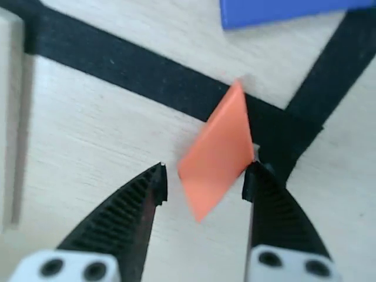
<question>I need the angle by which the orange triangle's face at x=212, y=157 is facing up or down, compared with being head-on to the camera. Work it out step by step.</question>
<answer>Normal (right, down, forward): (-0.10, 0.50, -0.86)
Result: down by 34 degrees</answer>
